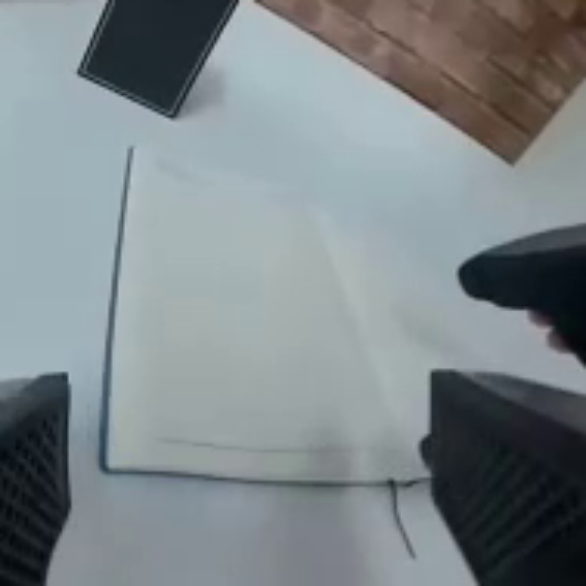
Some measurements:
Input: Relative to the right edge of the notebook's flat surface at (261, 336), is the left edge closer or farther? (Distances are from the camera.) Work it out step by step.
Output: Normal (right, down, forward): x=0.54, y=-0.62, z=-0.57
Result: Closer
